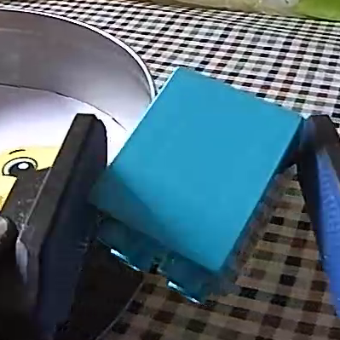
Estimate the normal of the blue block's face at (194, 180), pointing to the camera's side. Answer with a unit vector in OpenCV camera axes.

(-0.12, -0.38, -0.92)

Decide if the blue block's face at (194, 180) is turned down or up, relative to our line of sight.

up

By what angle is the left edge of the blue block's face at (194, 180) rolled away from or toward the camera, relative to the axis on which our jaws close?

4° away

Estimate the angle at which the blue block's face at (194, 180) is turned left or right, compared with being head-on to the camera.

5° left

